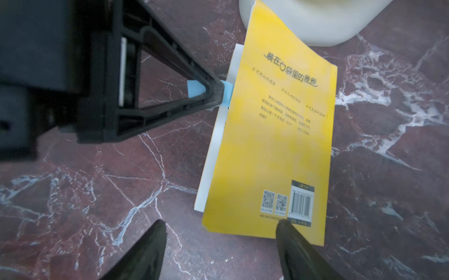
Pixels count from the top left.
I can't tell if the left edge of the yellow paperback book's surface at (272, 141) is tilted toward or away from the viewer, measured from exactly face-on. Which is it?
Toward.
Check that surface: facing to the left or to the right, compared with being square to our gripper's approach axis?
Right.
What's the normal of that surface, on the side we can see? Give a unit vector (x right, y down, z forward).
(0.46, -0.08, -0.88)
